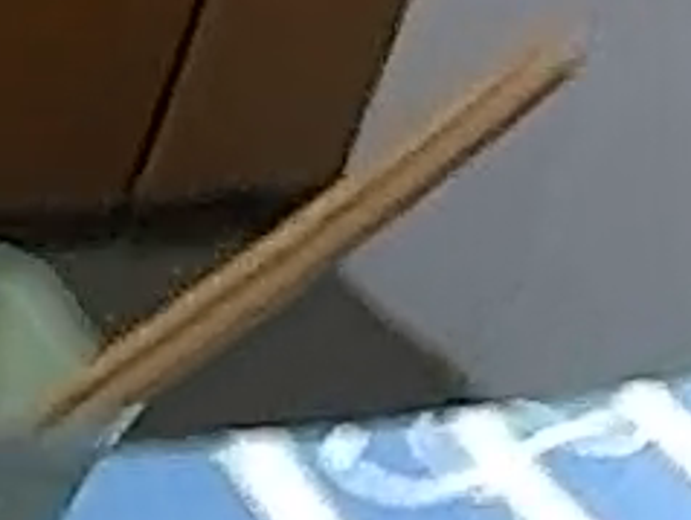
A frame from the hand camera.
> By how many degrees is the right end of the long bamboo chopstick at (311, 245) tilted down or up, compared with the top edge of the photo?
up by 36°
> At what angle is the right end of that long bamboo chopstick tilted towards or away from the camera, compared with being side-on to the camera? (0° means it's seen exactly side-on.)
towards the camera by 24°
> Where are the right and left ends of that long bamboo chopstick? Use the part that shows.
(573, 40) and (36, 433)
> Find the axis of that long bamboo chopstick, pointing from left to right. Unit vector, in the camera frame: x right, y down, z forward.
x=0.77, y=-0.51, z=-0.39
